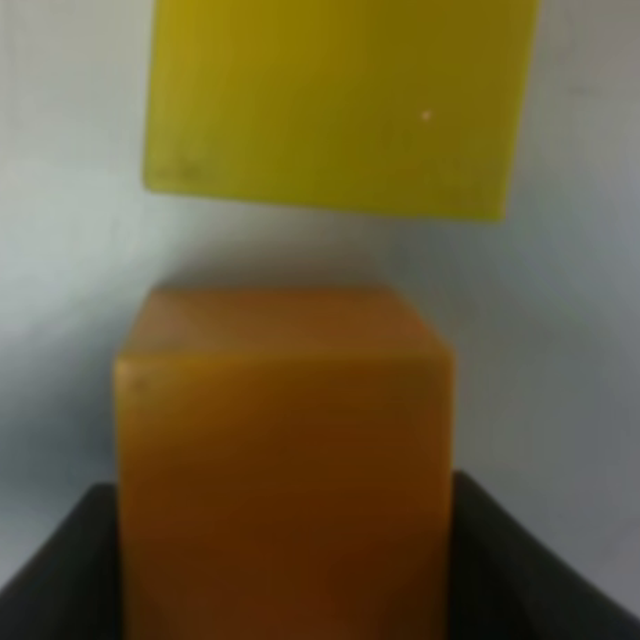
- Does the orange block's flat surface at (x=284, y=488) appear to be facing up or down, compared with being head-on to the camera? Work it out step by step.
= Normal (right, down, forward): [0.15, 0.19, -0.97]
Result: down
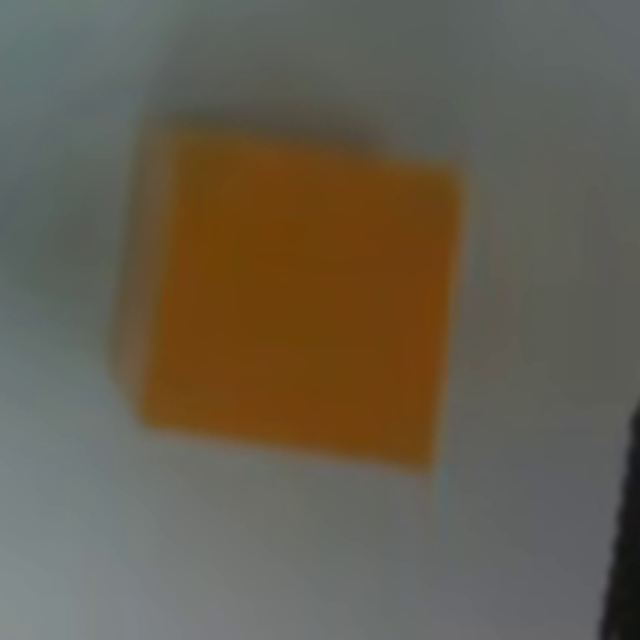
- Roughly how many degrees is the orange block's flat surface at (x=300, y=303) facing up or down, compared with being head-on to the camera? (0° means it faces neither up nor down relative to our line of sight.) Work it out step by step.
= Normal (right, down, forward): [0.23, 0.15, -0.96]
Result: 8° down
